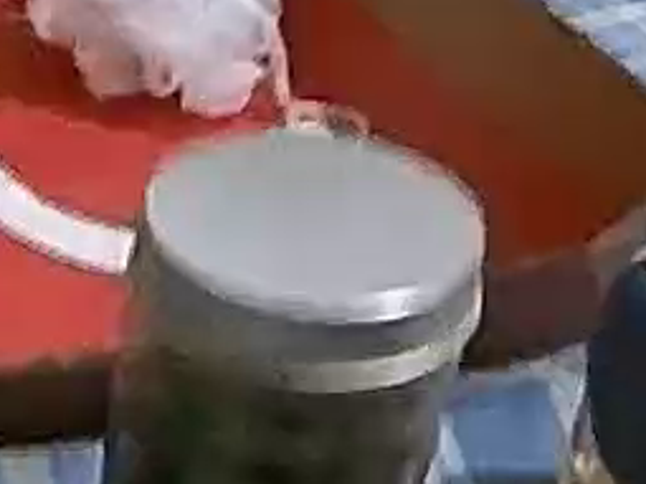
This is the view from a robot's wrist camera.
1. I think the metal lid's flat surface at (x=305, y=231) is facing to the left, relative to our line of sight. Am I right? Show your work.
Normal (right, down, forward): x=0.13, y=-0.83, z=-0.54
Result: No
